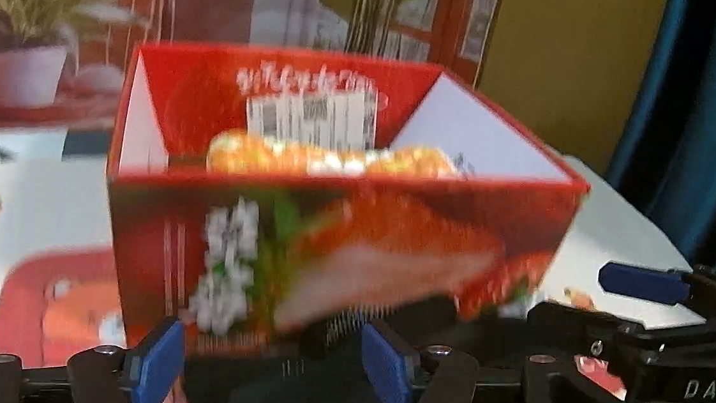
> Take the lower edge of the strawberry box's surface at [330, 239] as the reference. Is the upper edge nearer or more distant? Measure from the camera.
Nearer.
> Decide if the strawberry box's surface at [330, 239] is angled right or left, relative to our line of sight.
Right.
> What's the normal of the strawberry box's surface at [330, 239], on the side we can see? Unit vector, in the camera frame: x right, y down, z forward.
(0.32, 0.55, -0.77)
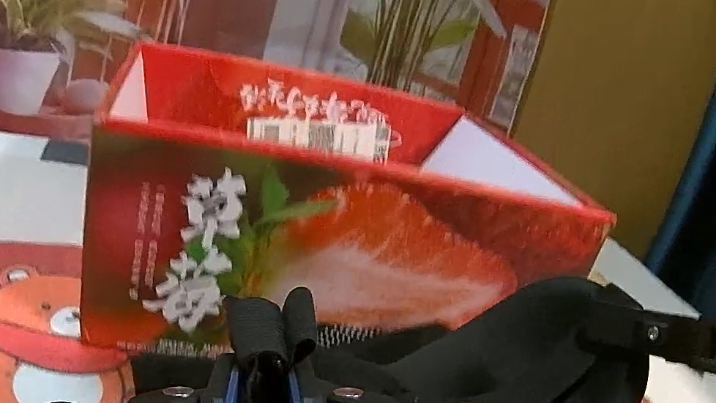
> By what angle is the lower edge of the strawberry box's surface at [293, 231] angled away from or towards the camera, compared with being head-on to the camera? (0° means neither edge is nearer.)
28° away from the camera.
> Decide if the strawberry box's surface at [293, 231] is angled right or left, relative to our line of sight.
Right.
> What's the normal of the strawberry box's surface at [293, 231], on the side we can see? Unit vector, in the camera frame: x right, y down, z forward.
(0.26, 0.42, -0.87)
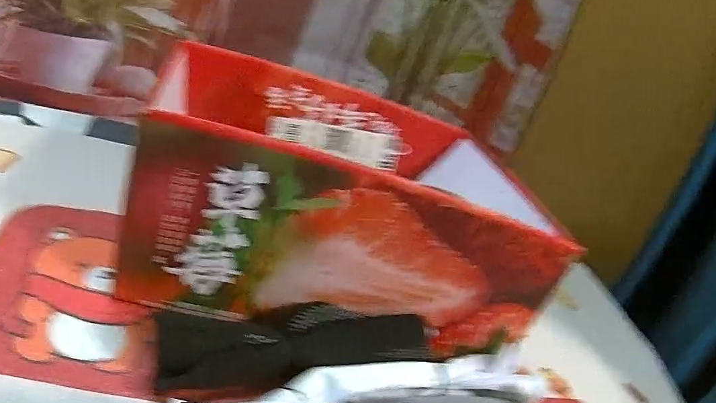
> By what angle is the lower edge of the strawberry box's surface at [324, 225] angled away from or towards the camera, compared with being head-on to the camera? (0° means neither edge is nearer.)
30° away from the camera.
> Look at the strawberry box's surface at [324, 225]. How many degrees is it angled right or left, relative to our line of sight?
9° right.
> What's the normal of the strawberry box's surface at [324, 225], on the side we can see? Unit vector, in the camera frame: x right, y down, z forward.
(0.20, 0.46, -0.87)
